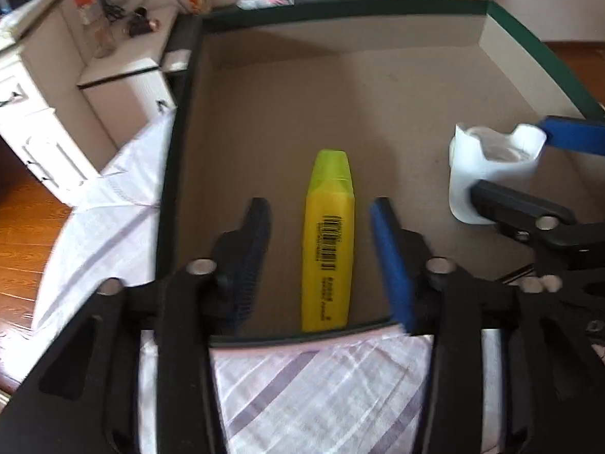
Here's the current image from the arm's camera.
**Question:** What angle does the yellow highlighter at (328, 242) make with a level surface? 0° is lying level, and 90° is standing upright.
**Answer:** 4 deg.

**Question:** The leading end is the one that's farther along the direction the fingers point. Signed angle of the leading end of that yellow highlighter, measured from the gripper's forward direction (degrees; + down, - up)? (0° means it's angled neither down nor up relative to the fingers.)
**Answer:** -38

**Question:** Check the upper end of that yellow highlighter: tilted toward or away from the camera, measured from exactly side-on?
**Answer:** Away.

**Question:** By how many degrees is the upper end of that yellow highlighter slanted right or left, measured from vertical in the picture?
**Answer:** 3 deg right.

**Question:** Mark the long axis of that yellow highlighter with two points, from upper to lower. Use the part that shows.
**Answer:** (332, 150) and (323, 333)

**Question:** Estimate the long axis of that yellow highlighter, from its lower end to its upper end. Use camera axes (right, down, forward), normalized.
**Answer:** x=0.08, y=-0.95, z=0.31

